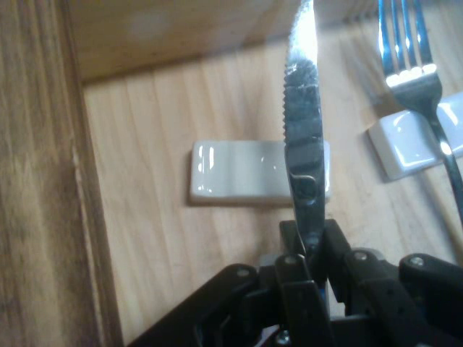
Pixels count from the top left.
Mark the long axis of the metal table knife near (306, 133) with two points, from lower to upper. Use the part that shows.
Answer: (308, 258) and (303, 0)
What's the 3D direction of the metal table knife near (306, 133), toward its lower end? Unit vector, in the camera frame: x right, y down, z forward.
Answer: [0.05, 0.99, 0.15]
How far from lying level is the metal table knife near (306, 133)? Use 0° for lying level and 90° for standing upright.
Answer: 23 degrees
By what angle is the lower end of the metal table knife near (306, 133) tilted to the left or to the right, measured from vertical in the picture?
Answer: 1 degree right
